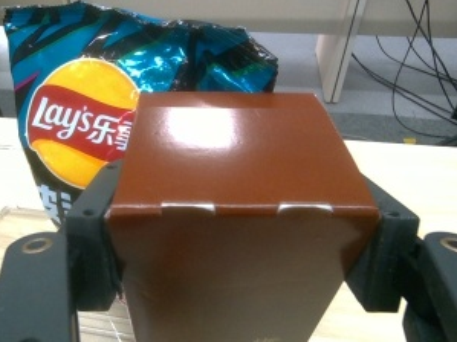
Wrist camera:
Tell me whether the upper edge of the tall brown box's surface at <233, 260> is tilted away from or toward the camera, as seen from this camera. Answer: Toward
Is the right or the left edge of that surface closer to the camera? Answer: Left
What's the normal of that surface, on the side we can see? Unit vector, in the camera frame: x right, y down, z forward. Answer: [0.10, 0.62, -0.77]
